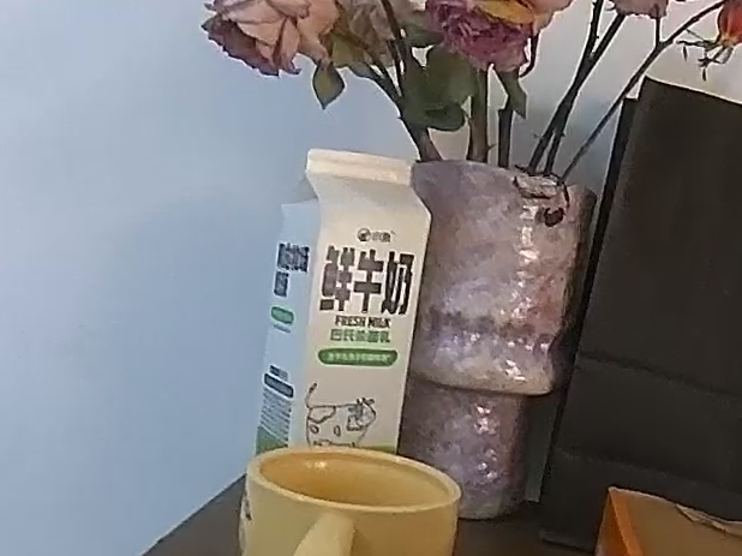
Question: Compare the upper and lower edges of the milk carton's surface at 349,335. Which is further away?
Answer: lower

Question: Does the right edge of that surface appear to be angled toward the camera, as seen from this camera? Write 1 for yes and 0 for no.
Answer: 0

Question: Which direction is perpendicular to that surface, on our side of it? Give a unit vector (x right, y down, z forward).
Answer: (0.41, 0.09, -0.91)

